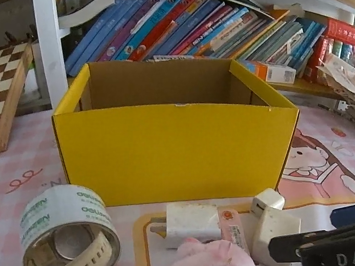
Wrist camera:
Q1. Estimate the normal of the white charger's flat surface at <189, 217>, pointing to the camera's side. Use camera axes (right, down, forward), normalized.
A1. [0.04, -0.86, -0.51]

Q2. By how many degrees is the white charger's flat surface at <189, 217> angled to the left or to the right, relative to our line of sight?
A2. 6° right

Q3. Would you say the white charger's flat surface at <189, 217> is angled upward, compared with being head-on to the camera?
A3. Yes

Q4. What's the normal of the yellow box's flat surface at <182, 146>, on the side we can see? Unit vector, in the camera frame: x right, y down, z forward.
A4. [0.15, 0.48, -0.87]

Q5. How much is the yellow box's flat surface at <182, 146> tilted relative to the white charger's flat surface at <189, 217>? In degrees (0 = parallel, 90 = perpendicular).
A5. 88°

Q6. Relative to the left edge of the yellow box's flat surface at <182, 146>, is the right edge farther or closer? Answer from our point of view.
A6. Farther

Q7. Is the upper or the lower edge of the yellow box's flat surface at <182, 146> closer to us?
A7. Upper

